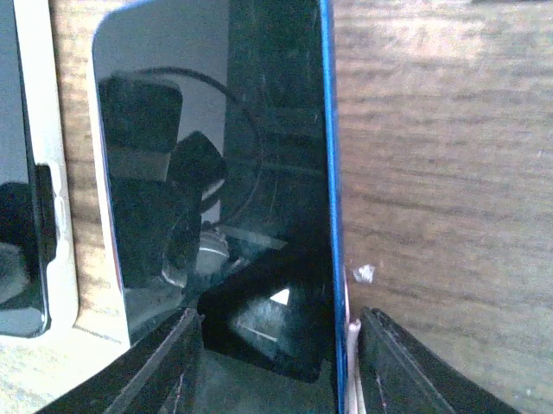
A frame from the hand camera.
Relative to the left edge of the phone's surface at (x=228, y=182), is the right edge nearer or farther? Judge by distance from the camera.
nearer
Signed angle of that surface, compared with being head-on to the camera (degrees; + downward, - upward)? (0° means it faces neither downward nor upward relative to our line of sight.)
4
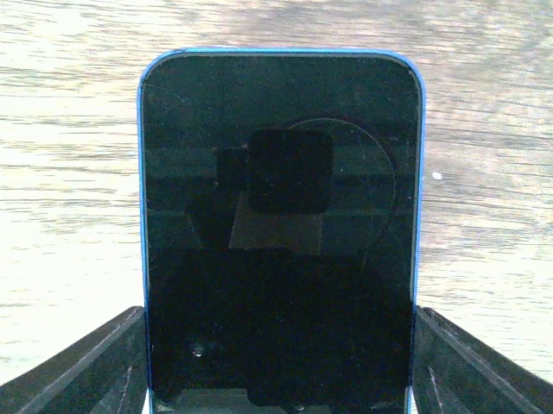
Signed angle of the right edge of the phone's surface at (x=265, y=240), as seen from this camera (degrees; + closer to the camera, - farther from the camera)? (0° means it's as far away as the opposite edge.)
0
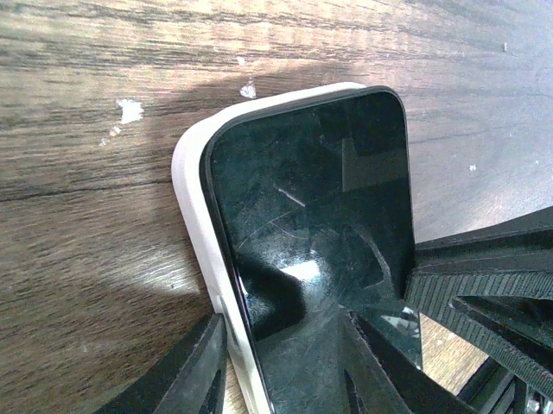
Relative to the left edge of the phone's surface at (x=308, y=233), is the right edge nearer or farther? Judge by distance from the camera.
farther
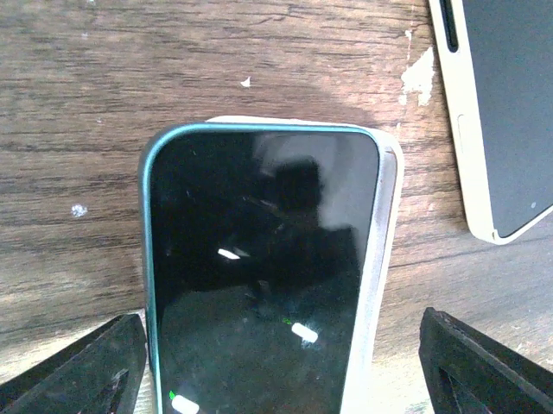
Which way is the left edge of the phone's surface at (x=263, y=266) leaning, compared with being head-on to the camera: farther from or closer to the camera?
closer to the camera
